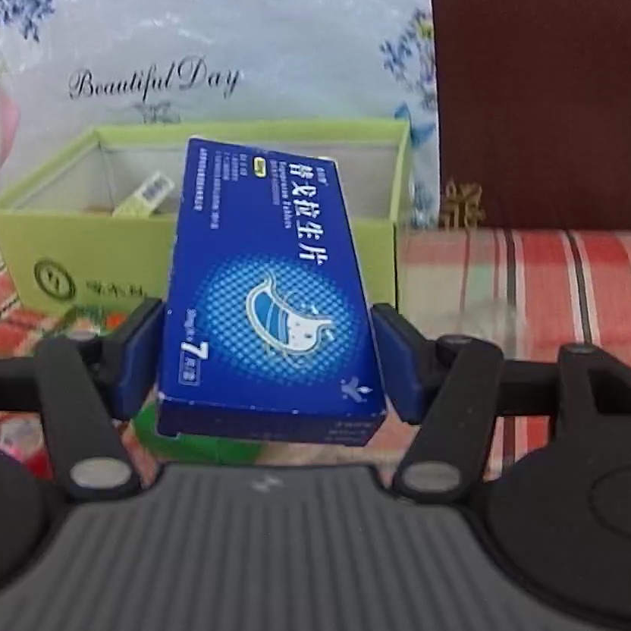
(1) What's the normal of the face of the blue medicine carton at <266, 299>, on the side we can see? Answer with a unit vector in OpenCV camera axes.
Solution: [0.21, -0.62, -0.76]
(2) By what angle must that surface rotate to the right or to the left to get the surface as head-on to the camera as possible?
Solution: turn it to the left by 11 degrees
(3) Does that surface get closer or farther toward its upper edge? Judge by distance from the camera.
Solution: farther
